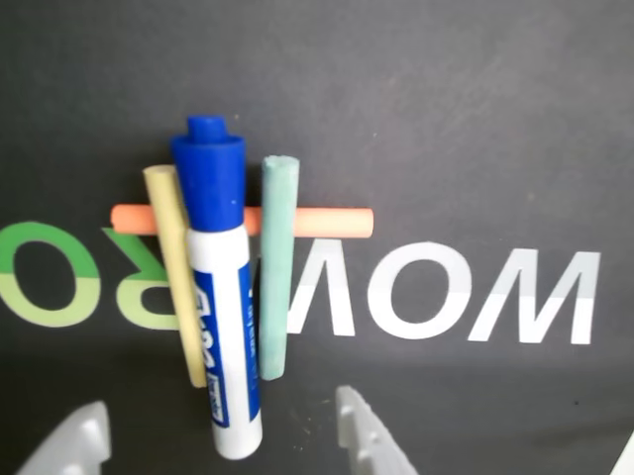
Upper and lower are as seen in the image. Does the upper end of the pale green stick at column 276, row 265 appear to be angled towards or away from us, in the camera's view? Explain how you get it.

Ends: upper column 280, row 156; lower column 270, row 379
Axis, lower to upper (right, down, forward): [0.09, -0.89, -0.45]
Result: towards

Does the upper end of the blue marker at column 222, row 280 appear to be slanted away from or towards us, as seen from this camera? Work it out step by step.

Ends: upper column 203, row 116; lower column 241, row 458
Axis, lower to upper (right, down, forward): [0.02, -0.91, -0.42]
Result: towards

